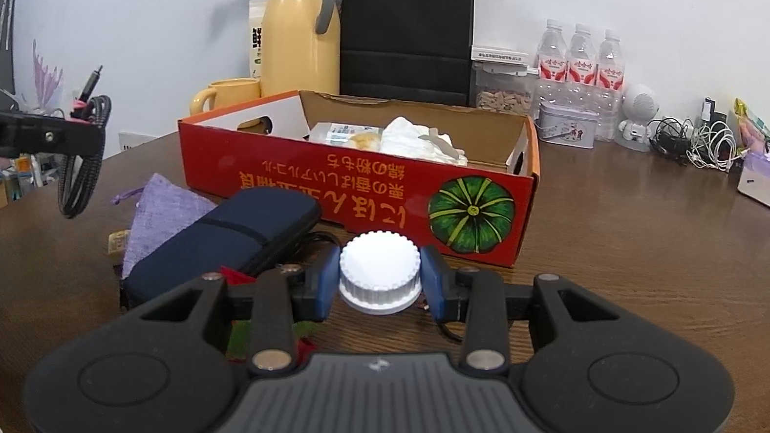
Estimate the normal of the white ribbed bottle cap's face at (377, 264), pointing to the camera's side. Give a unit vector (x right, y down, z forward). [0.01, -0.72, -0.69]
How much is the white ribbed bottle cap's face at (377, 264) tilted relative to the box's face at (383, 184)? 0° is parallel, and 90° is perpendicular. 77°
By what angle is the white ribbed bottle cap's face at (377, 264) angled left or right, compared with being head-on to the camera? 0°
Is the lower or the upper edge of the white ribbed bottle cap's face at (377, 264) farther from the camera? upper
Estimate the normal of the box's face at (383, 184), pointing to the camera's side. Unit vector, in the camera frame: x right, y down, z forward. [-0.36, 0.46, -0.81]
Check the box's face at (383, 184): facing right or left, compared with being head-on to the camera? left
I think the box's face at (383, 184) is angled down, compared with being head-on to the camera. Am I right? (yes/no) yes
